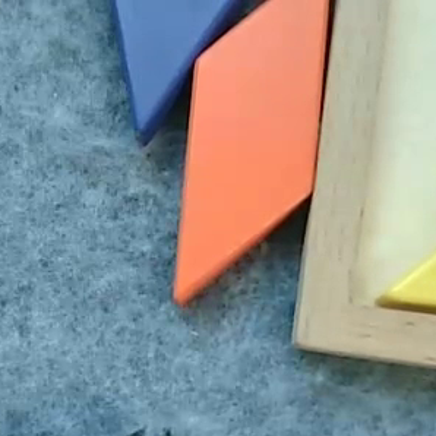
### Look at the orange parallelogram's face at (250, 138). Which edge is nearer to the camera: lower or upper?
the lower edge

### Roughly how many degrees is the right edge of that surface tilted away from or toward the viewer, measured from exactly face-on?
3 degrees away from the viewer

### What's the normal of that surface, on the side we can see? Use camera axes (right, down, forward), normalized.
(0.01, -0.25, -0.97)

